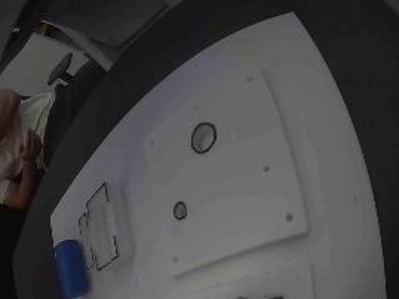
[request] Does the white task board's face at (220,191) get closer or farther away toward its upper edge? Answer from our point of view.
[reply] farther away
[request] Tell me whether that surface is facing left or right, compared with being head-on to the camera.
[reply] left
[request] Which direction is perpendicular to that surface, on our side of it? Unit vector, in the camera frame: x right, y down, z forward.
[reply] (-0.48, -0.38, -0.79)
